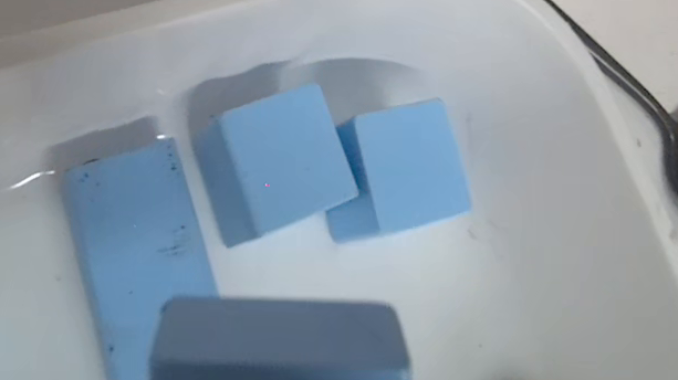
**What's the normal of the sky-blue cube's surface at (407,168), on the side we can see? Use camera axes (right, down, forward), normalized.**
(0.43, -0.13, -0.89)

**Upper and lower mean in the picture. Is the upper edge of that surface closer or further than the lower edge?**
Further

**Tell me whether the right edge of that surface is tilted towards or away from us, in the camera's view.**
Away

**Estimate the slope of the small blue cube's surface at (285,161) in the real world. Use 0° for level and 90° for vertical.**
2°

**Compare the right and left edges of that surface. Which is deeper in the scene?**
Right

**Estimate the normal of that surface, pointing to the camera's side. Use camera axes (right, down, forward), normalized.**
(0.39, -0.12, -0.92)

